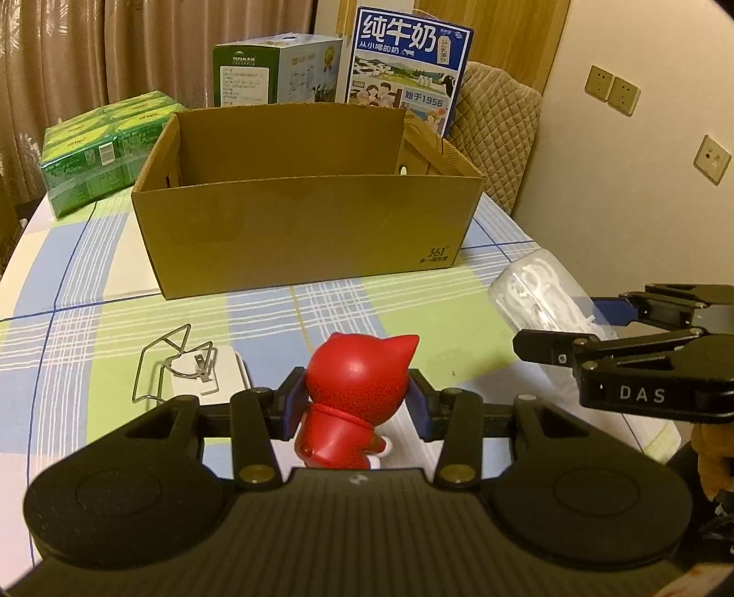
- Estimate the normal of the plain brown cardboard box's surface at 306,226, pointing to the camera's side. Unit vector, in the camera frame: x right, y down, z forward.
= x=0.29, y=0.76, z=-0.58
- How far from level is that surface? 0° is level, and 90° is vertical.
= 88°
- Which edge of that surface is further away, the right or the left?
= right
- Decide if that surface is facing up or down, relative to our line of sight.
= down
